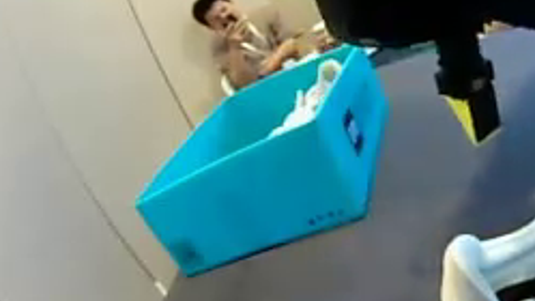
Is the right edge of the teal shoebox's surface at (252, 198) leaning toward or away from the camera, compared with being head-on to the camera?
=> toward
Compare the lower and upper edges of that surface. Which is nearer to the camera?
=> upper
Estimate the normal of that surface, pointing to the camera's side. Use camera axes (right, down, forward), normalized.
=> [-0.26, 0.48, -0.84]
